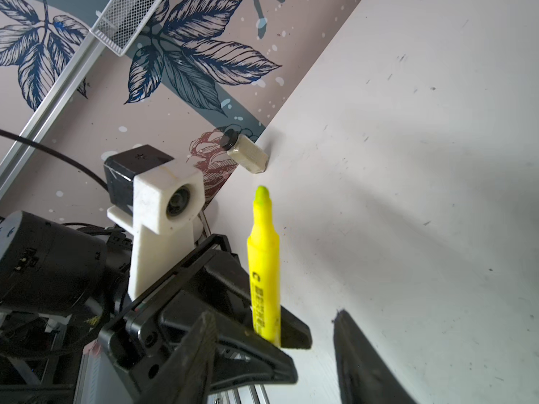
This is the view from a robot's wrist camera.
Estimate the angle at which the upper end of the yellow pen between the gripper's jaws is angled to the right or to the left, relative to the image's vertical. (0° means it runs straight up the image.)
Left by 1°.
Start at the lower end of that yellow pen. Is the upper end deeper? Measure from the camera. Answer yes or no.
No.
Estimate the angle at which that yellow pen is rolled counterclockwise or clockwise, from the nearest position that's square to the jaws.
0°.
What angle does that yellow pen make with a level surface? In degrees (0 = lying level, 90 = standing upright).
42°.
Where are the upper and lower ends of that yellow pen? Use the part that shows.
261,185 and 266,347
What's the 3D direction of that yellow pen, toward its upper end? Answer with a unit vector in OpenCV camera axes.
(-0.01, -0.89, -0.46)
